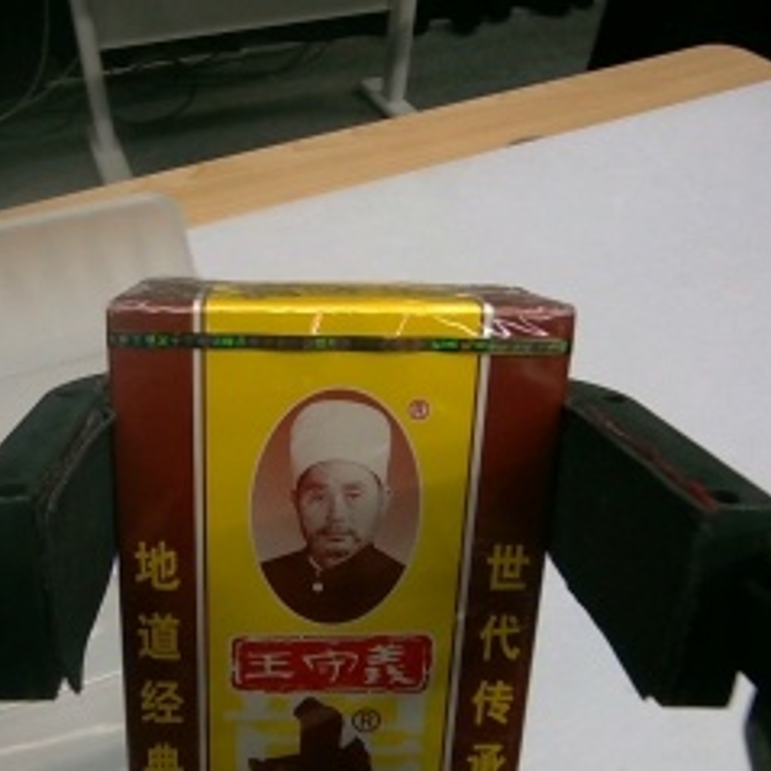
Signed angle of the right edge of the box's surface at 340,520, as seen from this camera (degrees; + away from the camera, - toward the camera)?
7
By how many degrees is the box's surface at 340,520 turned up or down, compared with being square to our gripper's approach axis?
Up by 7°.
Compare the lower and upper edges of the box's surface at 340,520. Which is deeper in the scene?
Lower.
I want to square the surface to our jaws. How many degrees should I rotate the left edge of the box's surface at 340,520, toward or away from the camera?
0°.
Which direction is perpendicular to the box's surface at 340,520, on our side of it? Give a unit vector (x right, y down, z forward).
[0.17, 0.19, -0.97]
